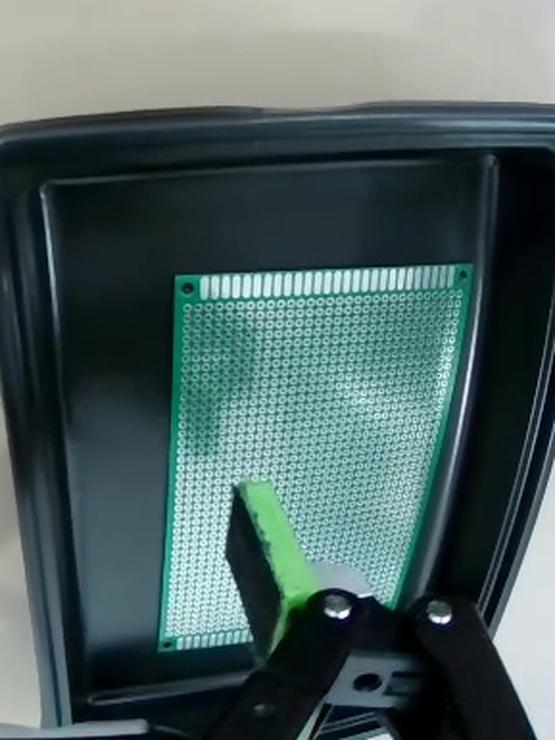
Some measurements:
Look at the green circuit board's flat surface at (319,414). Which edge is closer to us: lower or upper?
upper

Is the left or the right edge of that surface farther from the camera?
right

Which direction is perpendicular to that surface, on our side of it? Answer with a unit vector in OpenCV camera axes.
[0.32, 0.42, -0.85]

